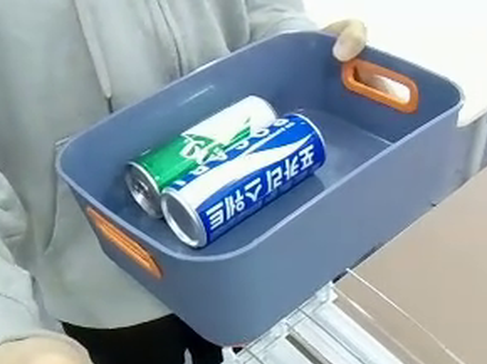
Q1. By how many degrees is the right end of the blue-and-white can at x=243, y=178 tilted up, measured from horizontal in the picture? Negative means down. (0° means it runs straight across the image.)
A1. 34

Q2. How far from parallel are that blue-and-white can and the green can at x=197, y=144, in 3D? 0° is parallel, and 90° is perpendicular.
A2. 0°

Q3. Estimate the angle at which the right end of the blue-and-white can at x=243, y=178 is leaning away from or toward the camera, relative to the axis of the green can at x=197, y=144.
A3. 0°

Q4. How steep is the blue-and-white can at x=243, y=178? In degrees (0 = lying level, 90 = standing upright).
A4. 1°

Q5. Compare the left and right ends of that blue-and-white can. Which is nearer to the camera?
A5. The left end

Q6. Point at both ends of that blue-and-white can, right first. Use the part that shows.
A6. x=318, y=130 and x=170, y=228

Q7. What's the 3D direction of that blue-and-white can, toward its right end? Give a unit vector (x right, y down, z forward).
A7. (0.74, -0.50, 0.45)

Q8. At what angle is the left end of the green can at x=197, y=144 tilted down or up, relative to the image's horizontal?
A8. 32° down

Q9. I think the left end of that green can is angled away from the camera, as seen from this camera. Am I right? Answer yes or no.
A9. No

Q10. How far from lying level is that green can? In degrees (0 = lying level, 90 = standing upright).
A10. 1°

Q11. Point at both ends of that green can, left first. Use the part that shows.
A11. x=127, y=190 and x=268, y=102

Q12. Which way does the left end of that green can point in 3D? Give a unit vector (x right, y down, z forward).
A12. (-0.73, 0.50, -0.46)

